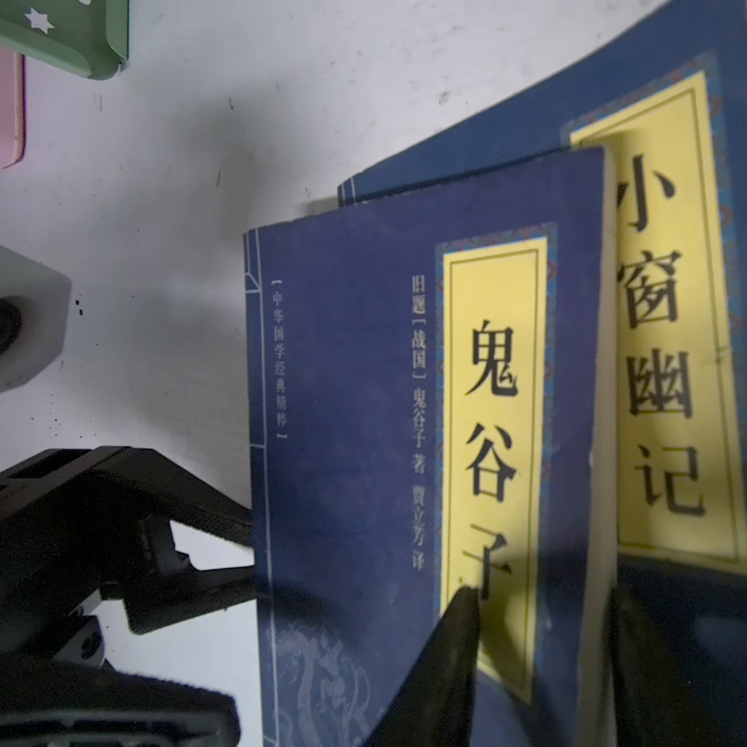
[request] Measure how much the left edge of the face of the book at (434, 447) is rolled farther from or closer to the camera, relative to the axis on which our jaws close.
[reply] Farther by 31°
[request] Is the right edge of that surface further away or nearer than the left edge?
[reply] Nearer
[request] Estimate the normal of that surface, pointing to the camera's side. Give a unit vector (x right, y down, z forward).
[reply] [-0.79, 0.02, -0.62]
